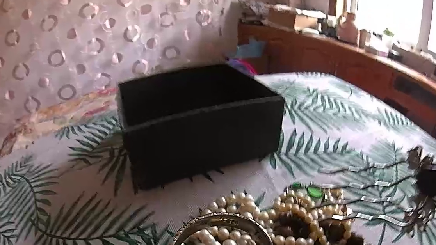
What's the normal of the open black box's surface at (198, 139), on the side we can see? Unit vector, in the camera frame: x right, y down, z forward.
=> (0.37, 0.45, -0.82)
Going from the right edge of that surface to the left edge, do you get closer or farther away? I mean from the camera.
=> Closer.
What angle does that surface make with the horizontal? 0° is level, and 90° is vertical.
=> 89 deg.
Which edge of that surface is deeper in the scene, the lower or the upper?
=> Lower.
